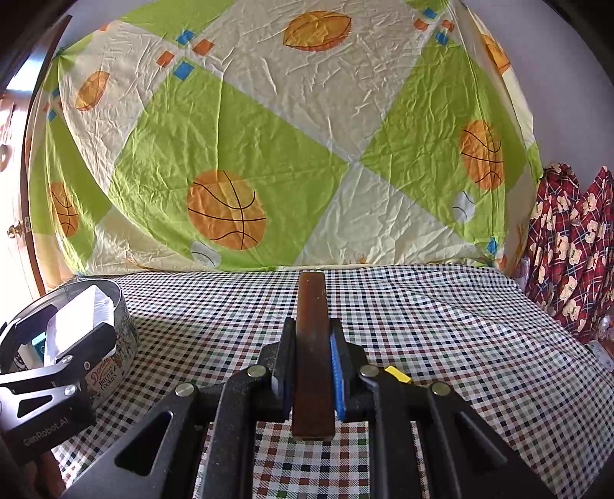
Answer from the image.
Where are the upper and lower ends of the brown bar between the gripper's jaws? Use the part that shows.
<312, 272> and <314, 440>

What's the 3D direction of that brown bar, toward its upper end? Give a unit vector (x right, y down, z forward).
[0.01, -0.55, 0.83]

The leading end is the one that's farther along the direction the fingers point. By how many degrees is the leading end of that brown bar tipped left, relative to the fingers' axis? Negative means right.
0

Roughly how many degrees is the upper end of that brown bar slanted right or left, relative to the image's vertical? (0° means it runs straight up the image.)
left by 1 degree

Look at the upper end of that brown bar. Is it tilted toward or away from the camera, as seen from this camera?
away from the camera

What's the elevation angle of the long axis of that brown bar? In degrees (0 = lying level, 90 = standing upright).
16 degrees

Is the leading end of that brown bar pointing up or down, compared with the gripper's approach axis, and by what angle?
up by 22 degrees

